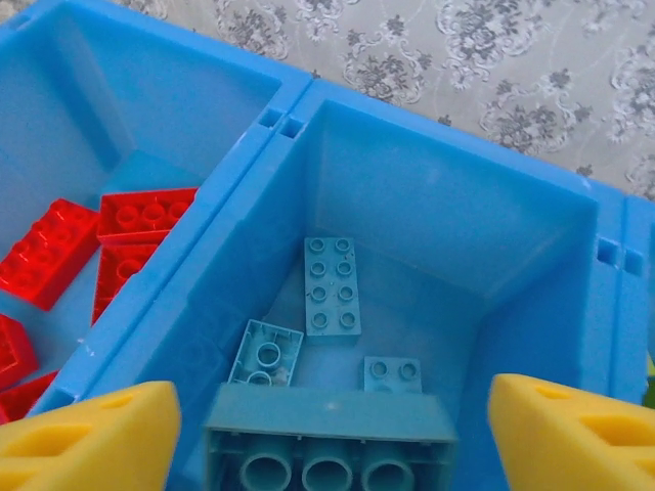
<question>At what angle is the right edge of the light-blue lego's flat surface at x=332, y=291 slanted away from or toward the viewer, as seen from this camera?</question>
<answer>away from the viewer by 6°</answer>
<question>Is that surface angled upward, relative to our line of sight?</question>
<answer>yes</answer>
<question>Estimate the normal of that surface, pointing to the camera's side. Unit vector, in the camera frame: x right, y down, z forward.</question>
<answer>[0.08, -0.50, -0.86]</answer>
